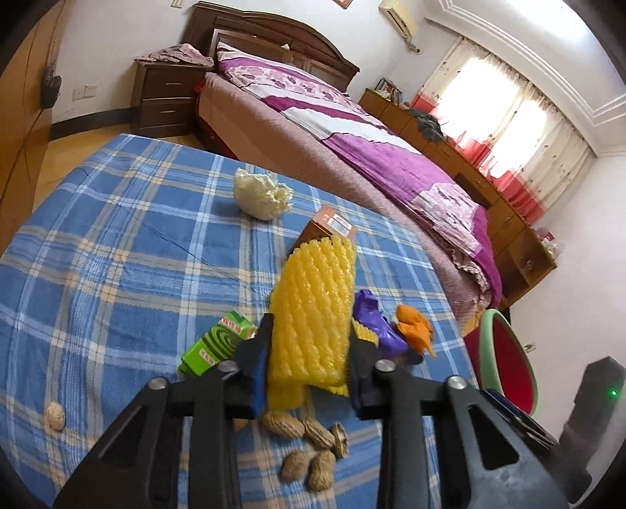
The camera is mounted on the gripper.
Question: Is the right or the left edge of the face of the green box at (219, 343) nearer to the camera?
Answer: left

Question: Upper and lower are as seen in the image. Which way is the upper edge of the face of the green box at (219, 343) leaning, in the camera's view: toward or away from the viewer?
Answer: away

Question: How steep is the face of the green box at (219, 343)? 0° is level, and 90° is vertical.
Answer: 19 degrees

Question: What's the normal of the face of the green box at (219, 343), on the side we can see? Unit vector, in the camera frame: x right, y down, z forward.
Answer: x=0.70, y=-0.58, z=-0.42

